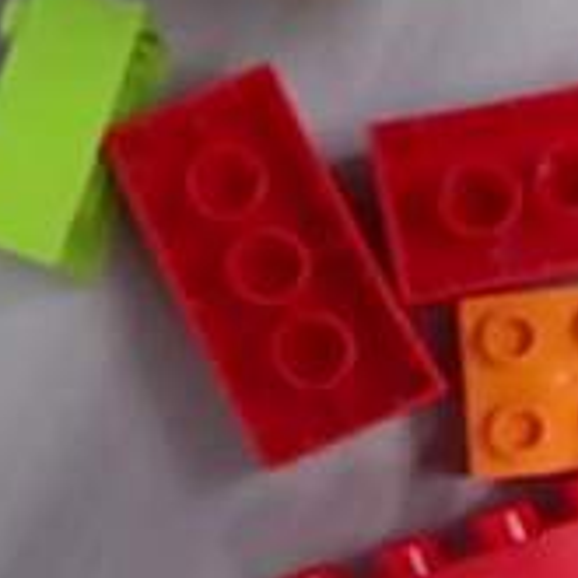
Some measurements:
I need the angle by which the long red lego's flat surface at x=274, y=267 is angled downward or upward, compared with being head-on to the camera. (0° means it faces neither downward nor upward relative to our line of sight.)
up by 6 degrees
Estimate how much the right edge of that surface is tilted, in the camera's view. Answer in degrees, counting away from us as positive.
-7
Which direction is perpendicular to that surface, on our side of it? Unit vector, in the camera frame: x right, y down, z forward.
[-0.10, -0.09, -0.99]
